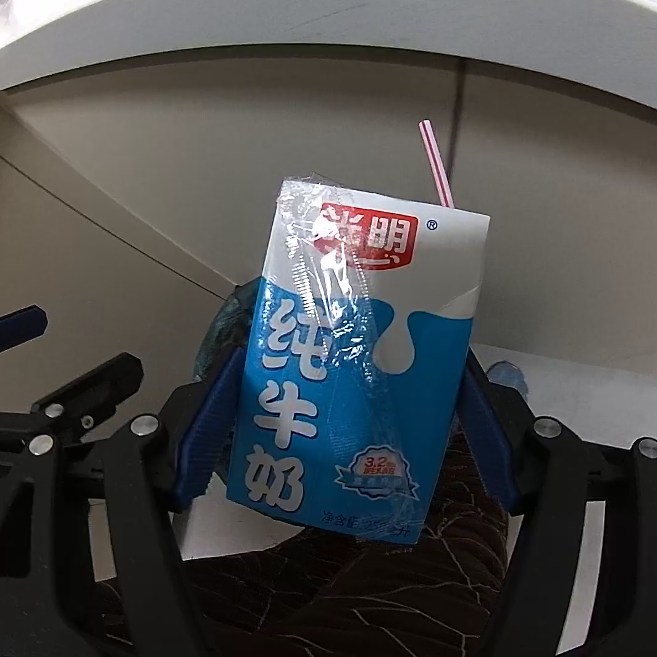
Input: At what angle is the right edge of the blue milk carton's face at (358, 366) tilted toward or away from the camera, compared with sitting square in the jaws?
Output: toward the camera by 5°
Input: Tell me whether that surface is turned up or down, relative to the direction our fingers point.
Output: up
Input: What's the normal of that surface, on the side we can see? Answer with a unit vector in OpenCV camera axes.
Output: (-0.14, 0.05, -0.99)
